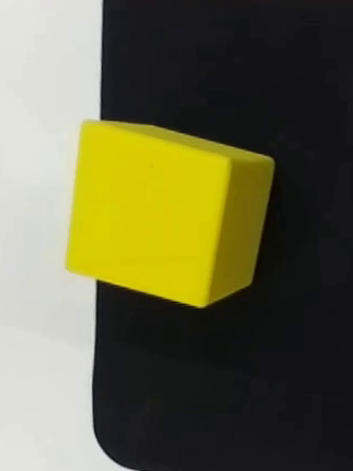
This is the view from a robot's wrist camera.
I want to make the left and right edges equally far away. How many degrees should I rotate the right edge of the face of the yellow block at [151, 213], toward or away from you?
turn it away from me by 25 deg
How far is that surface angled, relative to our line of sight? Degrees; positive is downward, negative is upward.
6
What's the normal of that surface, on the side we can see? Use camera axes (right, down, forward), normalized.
(-0.39, 0.12, -0.91)
